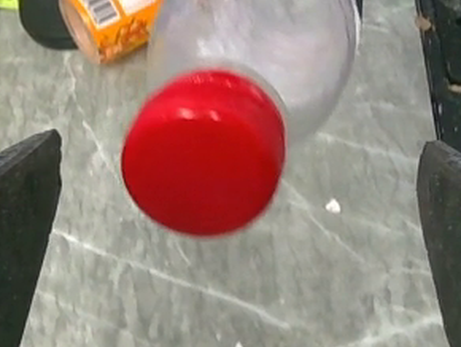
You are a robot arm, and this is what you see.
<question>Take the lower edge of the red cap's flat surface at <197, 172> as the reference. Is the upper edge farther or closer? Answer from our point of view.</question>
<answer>Closer</answer>
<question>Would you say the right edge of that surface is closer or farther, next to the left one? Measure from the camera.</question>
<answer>Closer</answer>
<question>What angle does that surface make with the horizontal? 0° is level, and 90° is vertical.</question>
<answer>58°</answer>
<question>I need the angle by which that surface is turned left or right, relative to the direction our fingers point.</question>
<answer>Left by 4°</answer>
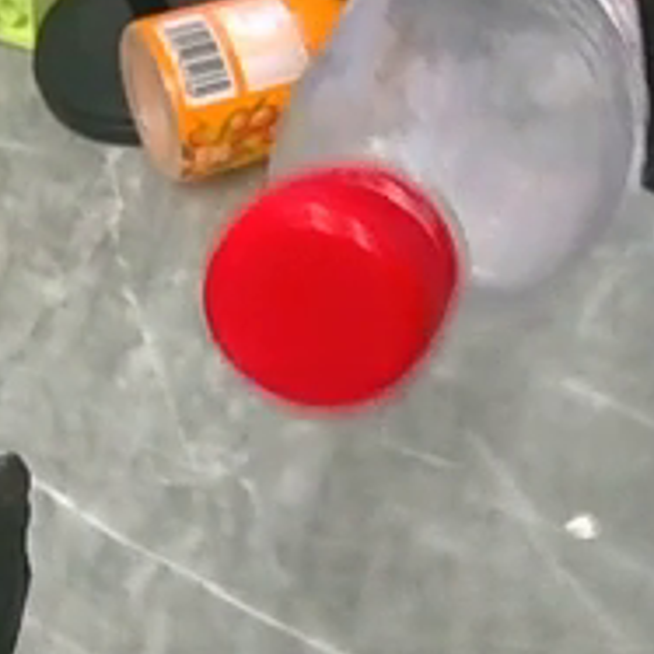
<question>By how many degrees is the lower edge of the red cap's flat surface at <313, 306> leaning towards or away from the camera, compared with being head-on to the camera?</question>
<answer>Away by 24°</answer>
